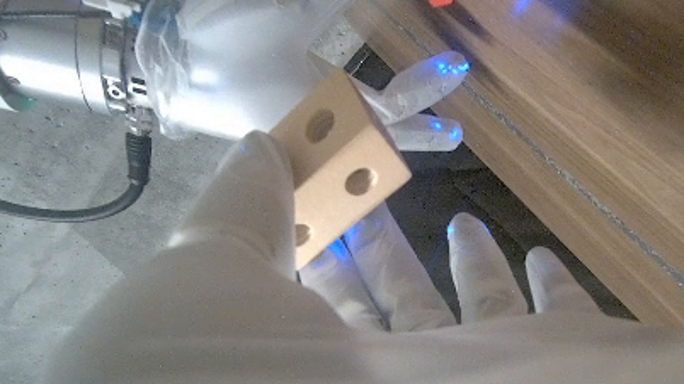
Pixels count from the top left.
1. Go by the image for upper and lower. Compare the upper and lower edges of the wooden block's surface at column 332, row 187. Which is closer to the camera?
Upper.
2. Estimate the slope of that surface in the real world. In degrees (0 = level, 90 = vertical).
81 deg.
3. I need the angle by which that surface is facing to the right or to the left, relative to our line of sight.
6 deg right.
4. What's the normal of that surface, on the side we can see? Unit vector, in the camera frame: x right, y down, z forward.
x=0.12, y=0.50, z=-0.86
